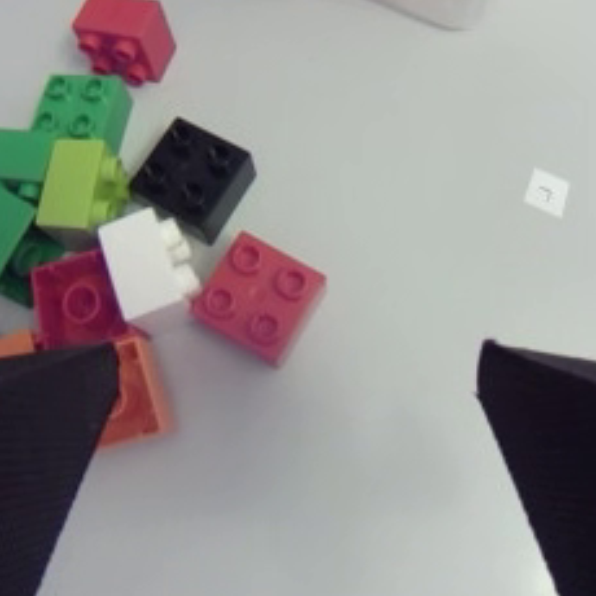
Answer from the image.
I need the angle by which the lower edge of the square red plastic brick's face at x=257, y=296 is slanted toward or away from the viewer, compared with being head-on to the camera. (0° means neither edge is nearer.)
Toward by 12 degrees

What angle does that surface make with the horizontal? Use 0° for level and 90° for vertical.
3 degrees

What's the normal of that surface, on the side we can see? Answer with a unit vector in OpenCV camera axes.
(0.00, -0.20, -0.98)

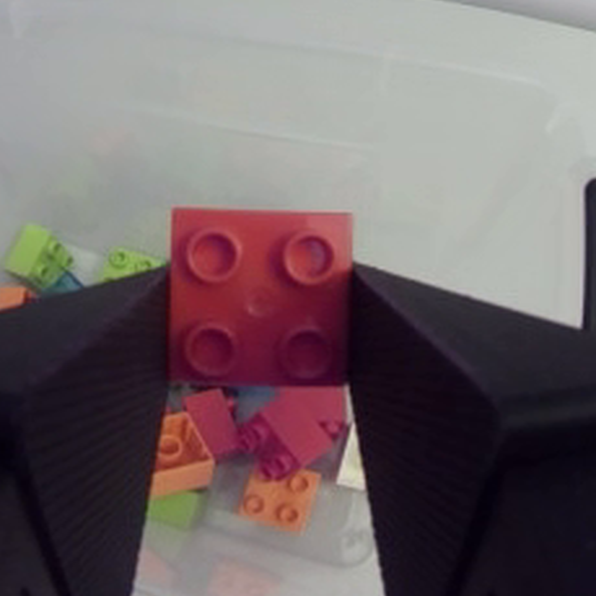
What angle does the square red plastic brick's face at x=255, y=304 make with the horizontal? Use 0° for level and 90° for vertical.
33 degrees

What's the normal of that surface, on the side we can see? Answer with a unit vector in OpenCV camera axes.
(0.07, 0.19, -0.98)

